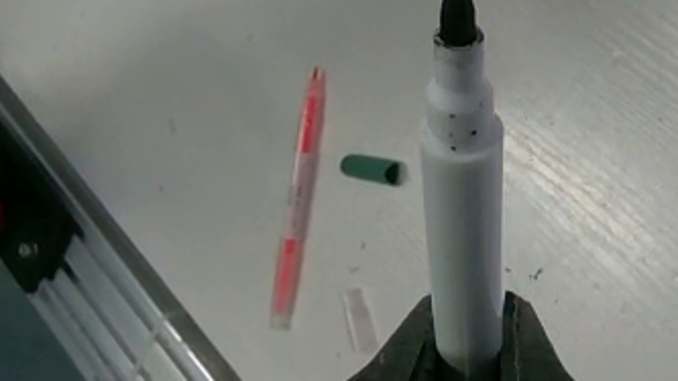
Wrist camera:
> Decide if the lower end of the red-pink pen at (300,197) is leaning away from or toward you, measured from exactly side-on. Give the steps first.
Ends: lower (280,327); upper (320,68)
Axis, upper to lower (right, down, forward): [-0.16, 0.98, 0.15]
Result: Away
